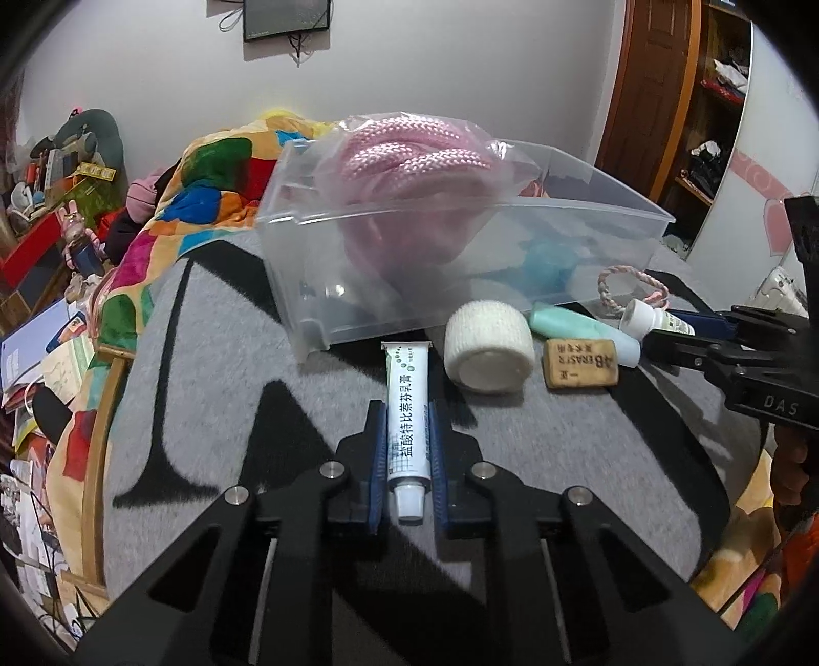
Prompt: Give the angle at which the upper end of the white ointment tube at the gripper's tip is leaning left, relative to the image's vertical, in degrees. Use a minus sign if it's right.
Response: 0

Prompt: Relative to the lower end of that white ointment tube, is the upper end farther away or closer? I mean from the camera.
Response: Farther away.

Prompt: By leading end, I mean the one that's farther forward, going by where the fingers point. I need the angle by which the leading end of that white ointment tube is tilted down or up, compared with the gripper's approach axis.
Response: Up by 37°.

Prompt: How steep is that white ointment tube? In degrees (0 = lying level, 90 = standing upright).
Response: 7°.

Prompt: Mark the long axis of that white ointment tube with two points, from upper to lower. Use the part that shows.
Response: (408, 342) and (409, 522)

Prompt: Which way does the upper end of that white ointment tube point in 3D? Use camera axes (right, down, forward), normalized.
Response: [0.00, -0.79, 0.61]

